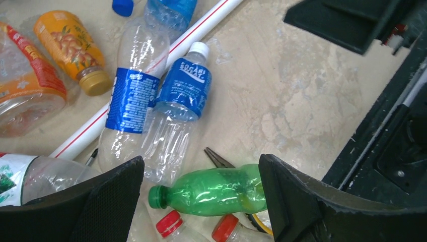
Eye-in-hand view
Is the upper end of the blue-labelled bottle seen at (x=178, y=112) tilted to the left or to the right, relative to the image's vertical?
to the right
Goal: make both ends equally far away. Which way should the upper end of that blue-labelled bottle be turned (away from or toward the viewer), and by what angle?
turn it 18° toward the viewer
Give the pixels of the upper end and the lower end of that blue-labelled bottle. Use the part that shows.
(x=205, y=44) and (x=151, y=181)
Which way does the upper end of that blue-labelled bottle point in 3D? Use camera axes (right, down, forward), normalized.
x=0.30, y=-0.91, z=0.29
